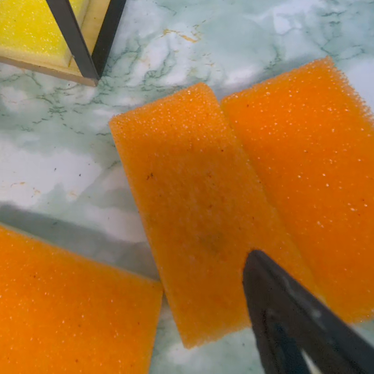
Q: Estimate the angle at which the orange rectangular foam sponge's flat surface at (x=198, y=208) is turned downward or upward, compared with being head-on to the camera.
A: 4 degrees upward
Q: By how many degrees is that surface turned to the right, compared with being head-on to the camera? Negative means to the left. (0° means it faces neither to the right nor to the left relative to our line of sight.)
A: 7
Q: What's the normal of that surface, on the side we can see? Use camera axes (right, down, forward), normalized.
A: (0.08, -0.13, -0.99)
